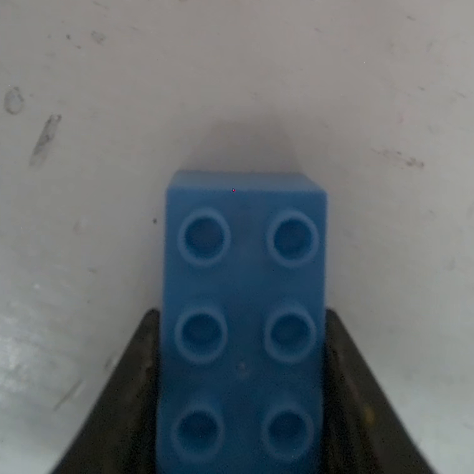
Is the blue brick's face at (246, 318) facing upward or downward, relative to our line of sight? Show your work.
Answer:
Normal (right, down, forward): (0.07, 0.22, -0.97)
Result: Down
